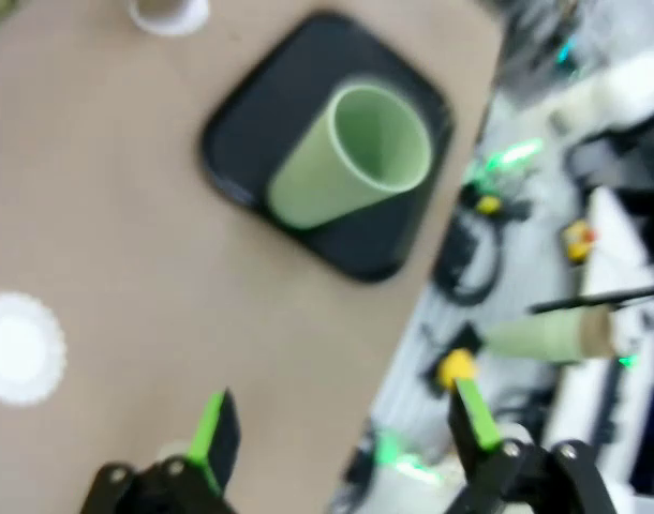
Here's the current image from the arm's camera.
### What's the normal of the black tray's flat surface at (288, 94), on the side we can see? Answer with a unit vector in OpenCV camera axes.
[0.44, -0.18, -0.88]

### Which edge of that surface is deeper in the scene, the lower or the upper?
upper

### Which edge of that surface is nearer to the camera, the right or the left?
left

